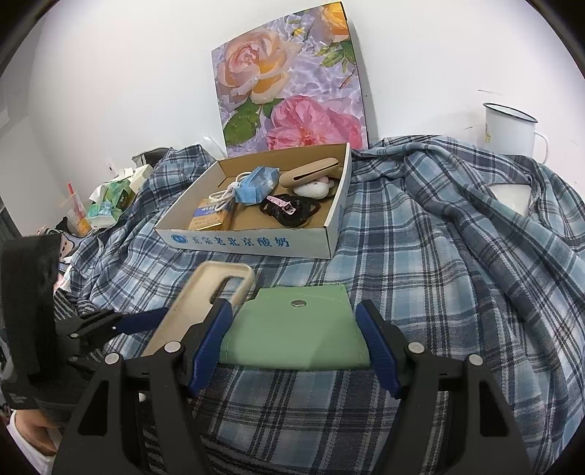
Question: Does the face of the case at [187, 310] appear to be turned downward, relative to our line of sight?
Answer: no

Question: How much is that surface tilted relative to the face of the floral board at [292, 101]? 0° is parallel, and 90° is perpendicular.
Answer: 75 degrees

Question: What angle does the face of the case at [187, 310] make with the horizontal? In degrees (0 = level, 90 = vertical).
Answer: 16 degrees

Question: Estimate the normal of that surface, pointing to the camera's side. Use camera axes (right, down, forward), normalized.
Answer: x=-0.02, y=-0.70, z=-0.71

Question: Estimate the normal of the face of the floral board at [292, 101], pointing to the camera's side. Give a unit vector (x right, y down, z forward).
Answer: x=-0.46, y=0.44, z=-0.77

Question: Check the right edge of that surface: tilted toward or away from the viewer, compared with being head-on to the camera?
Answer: toward the viewer

